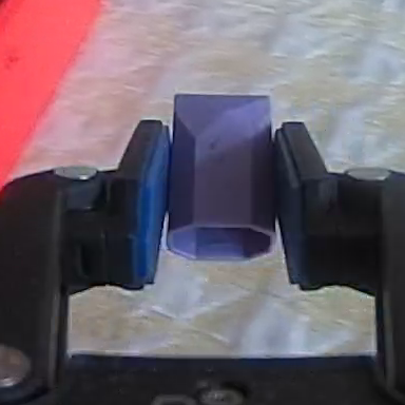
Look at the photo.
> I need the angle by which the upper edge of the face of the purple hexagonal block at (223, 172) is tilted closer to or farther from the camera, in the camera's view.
farther from the camera by 39 degrees
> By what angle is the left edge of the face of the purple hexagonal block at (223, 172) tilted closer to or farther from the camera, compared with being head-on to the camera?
farther from the camera by 3 degrees
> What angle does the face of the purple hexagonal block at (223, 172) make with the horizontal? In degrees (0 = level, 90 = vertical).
8 degrees
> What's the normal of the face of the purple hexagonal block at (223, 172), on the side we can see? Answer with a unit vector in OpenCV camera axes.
x=-0.06, y=-0.60, z=-0.80
